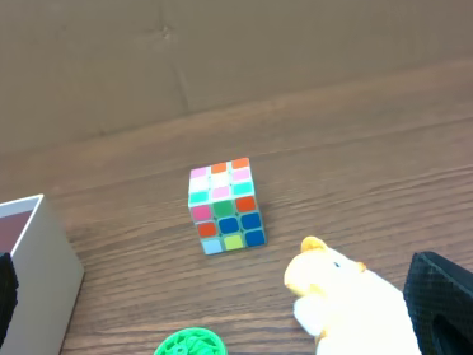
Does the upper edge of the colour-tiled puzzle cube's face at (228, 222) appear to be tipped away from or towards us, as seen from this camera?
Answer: Towards
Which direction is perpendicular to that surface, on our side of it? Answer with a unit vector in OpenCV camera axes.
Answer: x=0.05, y=0.55, z=-0.83
